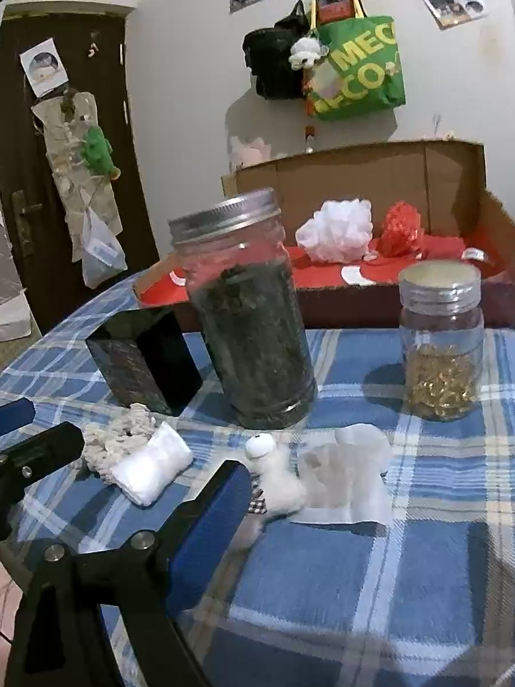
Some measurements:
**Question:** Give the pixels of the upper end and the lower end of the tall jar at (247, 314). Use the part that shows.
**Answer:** (221, 198) and (283, 429)

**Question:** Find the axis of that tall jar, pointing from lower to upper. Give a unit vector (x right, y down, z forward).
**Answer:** (-0.26, -0.86, -0.45)

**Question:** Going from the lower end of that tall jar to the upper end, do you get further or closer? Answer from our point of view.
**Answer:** closer

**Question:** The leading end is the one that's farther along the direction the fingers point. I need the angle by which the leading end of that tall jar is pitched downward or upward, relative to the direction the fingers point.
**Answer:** downward by 70°

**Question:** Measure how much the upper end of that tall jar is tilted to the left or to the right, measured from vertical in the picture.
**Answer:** to the left by 15°

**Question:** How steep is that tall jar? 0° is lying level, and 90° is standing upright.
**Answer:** 88°

